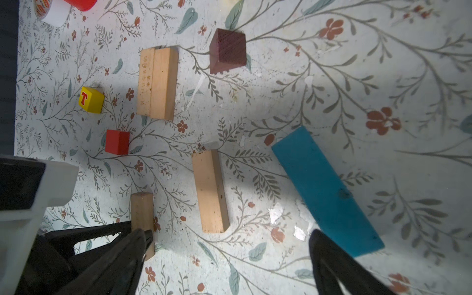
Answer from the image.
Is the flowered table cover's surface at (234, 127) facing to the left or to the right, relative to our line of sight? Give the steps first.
Normal (right, down, forward): [-0.38, 0.02, -0.92]
Result: Left
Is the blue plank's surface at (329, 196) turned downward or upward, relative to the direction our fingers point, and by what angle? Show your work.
Normal (right, down, forward): [-0.39, 0.03, -0.92]
Fingers: [-0.05, -0.47, 0.88]
Result: Up by 26°
